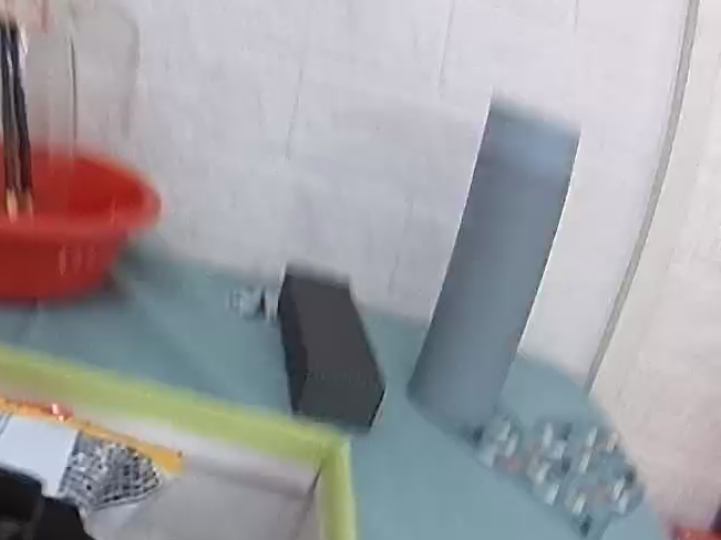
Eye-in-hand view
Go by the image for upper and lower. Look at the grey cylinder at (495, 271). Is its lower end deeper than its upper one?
Yes
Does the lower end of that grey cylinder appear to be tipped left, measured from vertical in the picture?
Yes
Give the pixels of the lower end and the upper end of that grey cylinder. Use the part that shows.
(444, 426) and (531, 112)
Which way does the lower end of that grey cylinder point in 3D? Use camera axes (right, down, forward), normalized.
(-0.26, 0.93, 0.27)
